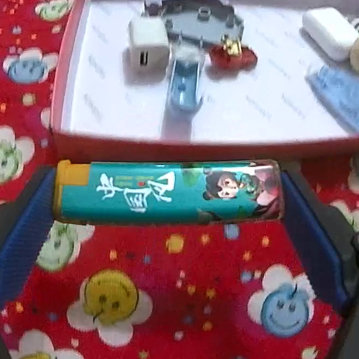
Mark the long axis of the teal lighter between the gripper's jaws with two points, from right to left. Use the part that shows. 281,190 and 53,192
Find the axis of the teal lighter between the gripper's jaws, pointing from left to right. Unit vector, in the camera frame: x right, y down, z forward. (1.00, -0.01, 0.05)
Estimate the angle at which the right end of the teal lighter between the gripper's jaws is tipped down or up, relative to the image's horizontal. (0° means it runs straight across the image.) 1 deg up
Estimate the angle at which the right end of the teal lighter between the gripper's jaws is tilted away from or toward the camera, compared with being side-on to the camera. 1 deg away
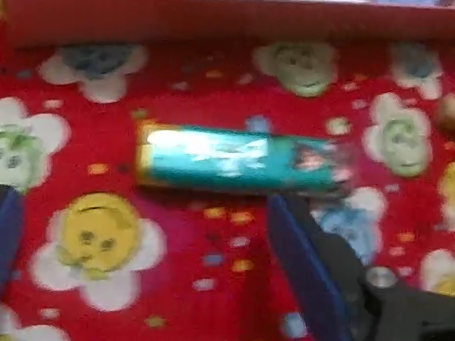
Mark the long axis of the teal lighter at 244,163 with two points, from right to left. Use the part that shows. 352,169 and 135,153
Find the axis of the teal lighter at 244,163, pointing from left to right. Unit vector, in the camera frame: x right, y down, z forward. (0.96, 0.08, 0.26)
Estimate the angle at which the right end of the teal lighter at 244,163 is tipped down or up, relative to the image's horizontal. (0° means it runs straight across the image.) 4 deg down
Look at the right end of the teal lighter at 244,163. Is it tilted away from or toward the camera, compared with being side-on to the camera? away
